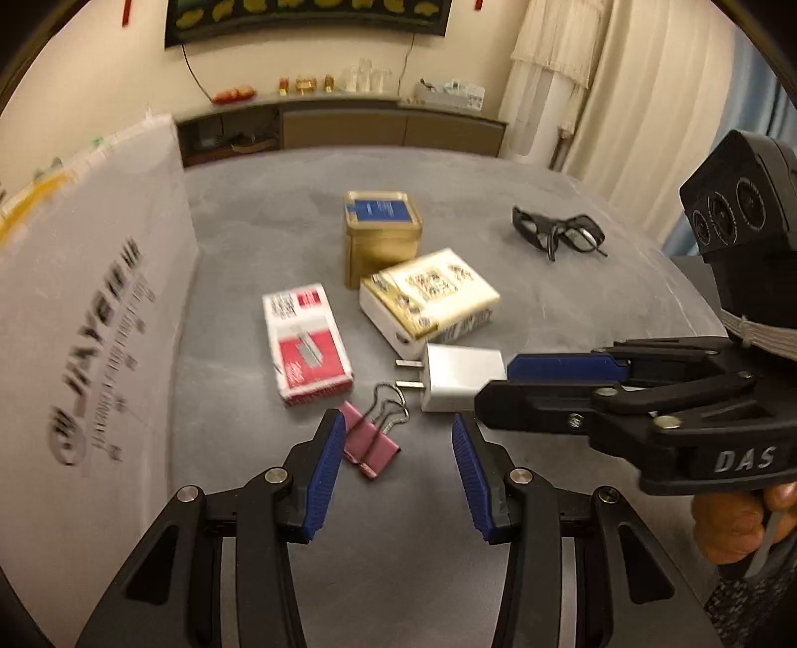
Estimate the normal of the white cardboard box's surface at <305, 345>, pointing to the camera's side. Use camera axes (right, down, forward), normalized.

[0.13, -0.66, -0.74]

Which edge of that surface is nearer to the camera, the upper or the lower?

the lower edge

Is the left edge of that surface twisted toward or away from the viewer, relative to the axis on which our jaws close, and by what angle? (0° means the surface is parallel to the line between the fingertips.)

7 degrees toward the viewer

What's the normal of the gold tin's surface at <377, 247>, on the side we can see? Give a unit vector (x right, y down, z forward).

[0.19, 0.72, -0.67]

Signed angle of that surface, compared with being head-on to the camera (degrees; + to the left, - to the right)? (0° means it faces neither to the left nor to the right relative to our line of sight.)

-9

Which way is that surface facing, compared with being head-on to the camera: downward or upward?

downward

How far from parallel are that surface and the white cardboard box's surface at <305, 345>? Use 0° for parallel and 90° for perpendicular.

88 degrees

